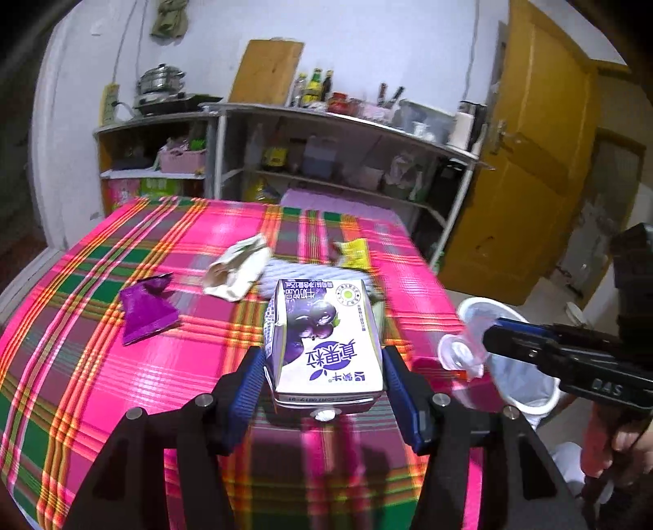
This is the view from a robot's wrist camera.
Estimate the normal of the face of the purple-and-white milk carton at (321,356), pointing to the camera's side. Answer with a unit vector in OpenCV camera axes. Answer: x=0.09, y=-0.82, z=-0.57
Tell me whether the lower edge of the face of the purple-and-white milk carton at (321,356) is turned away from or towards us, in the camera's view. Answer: Towards.
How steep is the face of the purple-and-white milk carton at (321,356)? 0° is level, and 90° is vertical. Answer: 6°.
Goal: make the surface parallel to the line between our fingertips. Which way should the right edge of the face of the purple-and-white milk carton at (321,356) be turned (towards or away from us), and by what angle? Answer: Turn it towards us by 4°.
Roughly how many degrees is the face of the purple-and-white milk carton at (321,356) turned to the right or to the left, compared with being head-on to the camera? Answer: Right by 5°.
